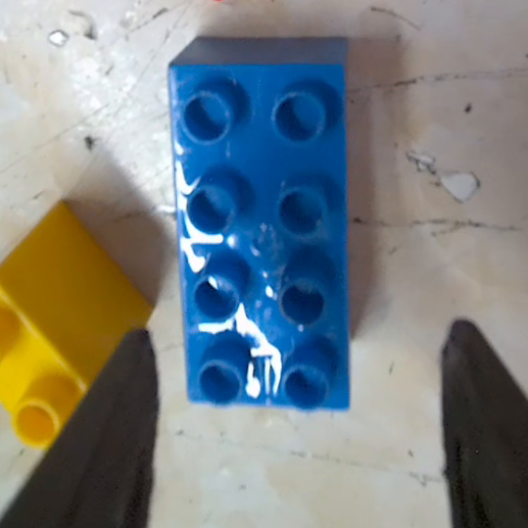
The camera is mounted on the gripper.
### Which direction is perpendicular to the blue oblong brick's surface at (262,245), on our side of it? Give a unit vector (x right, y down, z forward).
x=-0.12, y=0.49, z=-0.86

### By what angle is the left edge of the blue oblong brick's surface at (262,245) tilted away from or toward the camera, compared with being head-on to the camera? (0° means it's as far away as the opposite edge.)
8 deg away

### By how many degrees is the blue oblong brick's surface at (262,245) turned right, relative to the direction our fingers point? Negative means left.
-5

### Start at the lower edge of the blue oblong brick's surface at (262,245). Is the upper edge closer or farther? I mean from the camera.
Closer

